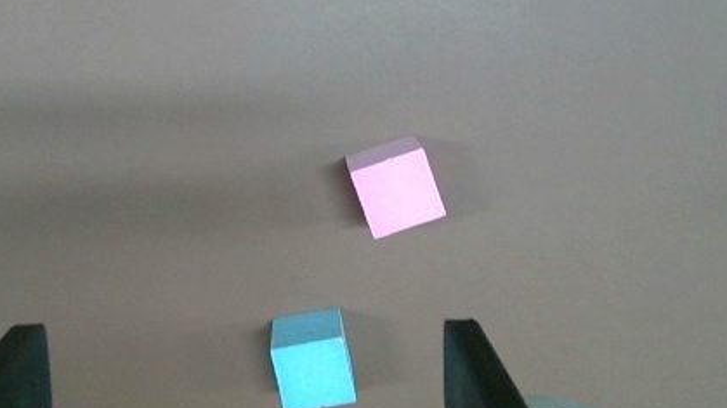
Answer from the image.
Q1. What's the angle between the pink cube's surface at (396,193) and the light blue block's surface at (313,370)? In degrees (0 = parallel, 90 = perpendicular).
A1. 1°

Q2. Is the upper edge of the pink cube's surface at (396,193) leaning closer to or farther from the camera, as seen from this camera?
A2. closer to the camera

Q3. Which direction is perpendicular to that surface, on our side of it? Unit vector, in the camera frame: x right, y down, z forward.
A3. (0.08, 0.27, -0.96)

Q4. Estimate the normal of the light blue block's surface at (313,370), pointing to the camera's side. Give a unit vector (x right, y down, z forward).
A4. (0.07, 0.26, -0.96)

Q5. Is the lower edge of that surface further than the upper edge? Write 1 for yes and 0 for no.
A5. 1

